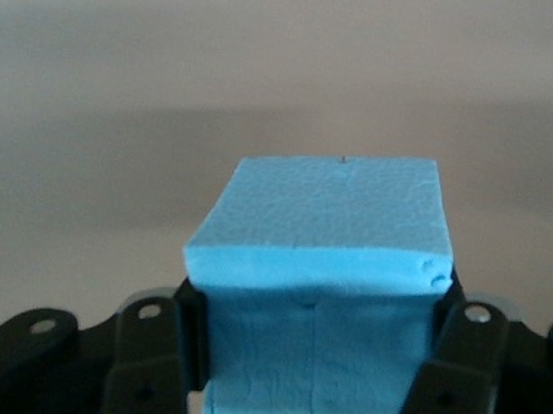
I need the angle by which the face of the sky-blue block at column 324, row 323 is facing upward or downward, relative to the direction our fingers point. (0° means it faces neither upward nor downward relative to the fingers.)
4° down
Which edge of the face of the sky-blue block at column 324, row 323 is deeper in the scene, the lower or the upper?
lower
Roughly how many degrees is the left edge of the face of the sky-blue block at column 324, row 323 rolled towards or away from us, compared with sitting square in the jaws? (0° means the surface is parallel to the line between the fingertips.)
0°
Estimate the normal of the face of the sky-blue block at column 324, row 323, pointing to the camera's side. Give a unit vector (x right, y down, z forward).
(-0.15, 0.37, -0.92)
